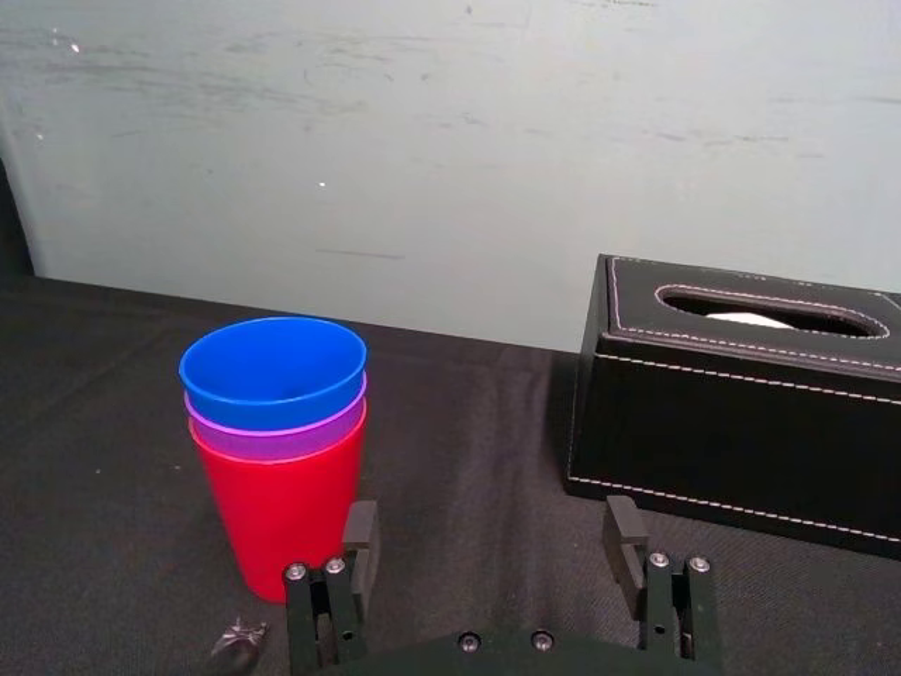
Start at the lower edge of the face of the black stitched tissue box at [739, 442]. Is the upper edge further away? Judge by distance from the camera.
No
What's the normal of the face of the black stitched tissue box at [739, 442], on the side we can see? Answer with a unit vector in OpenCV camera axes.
[-0.22, 0.44, -0.87]
